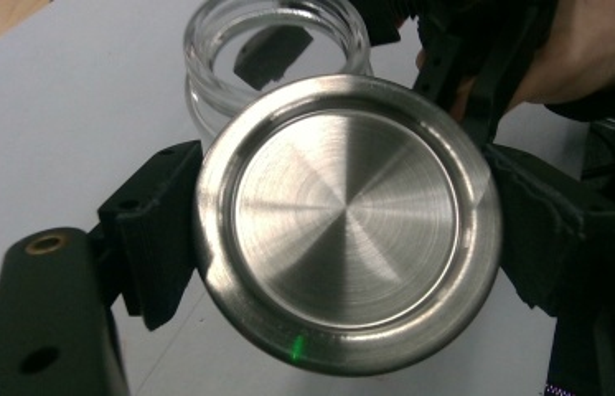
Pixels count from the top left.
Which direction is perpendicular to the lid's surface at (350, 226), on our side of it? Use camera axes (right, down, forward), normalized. x=-0.04, y=-0.26, z=-0.96
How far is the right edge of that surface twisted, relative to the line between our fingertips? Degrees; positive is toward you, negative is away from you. 0
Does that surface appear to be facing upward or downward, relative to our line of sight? up
